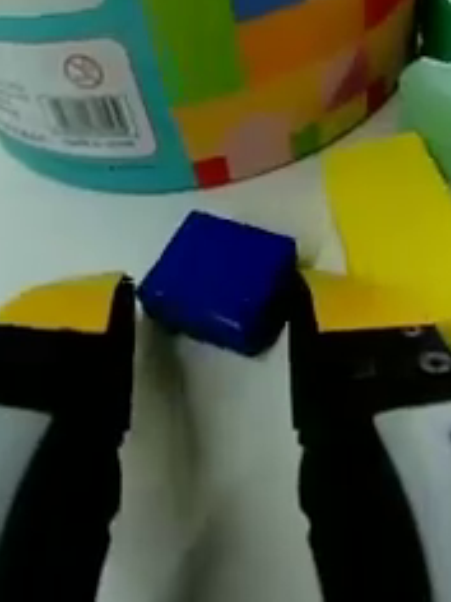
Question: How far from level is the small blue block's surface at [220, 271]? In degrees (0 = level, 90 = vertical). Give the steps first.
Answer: Normal (right, down, forward): x=-0.13, y=-0.45, z=-0.88
Up: x=-0.17, y=-0.50, z=-0.85
Result: 4 degrees

